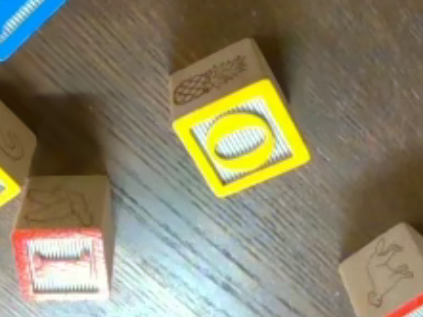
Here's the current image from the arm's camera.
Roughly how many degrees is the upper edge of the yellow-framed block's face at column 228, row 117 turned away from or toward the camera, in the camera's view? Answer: Toward by 29 deg
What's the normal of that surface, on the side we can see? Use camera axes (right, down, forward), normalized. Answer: x=0.07, y=0.53, z=-0.84
